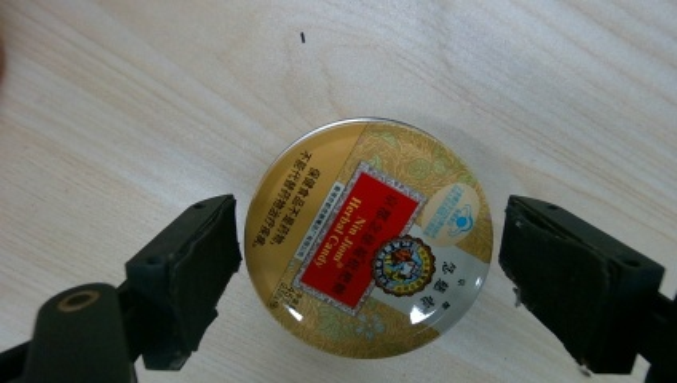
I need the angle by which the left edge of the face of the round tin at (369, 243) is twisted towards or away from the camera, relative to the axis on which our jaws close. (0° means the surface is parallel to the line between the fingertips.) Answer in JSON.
{"direction": "away", "degrees": 1}

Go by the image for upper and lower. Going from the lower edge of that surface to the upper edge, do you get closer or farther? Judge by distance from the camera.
closer

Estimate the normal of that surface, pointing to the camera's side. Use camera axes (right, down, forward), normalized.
[-0.01, 0.17, -0.99]

